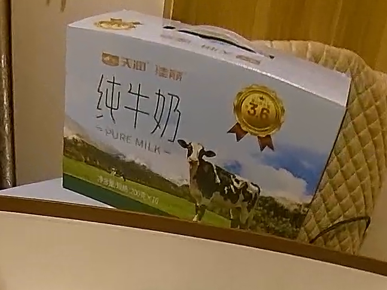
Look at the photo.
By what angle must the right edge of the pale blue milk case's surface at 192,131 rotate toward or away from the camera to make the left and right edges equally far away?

Turn it 21° away from the camera.

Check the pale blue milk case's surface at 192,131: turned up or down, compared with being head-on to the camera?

Down.

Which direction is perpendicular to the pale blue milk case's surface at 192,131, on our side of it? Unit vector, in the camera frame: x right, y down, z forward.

[-0.35, 0.32, -0.88]

